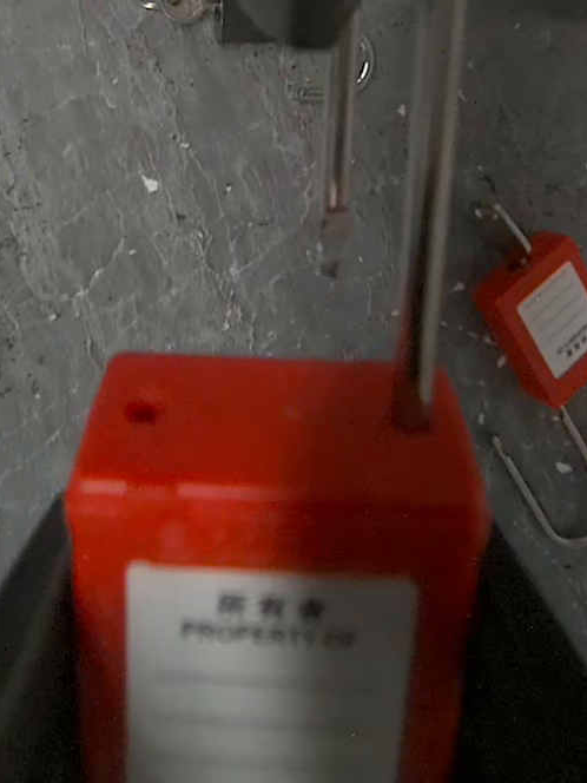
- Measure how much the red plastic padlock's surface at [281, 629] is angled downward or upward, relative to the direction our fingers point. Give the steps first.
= Normal (right, down, forward): (0.02, 0.56, -0.83)
Fingers: (-0.04, -0.73, 0.68)
Result: 13° up.
